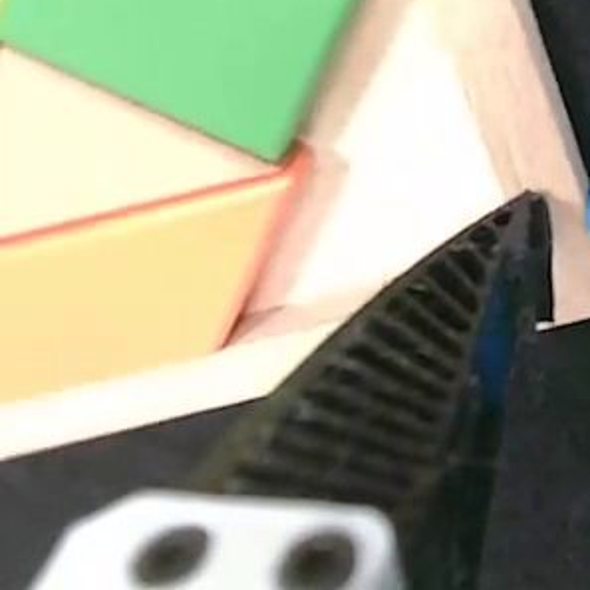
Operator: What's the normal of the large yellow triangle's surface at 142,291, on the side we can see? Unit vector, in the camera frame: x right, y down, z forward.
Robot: (-0.30, 0.64, -0.71)
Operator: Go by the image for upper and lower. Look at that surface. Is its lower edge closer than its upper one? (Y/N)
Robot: N
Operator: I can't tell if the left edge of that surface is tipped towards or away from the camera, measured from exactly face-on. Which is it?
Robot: away from the camera
